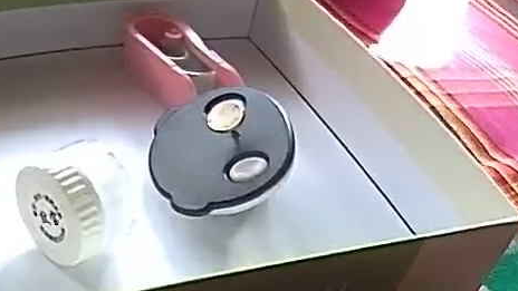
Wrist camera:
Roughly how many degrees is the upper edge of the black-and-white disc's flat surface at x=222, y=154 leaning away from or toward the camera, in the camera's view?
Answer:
Away from the camera by 42°
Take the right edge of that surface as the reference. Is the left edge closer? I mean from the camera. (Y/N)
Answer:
N
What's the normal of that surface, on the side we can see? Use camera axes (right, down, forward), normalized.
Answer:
[-0.23, -0.65, -0.72]
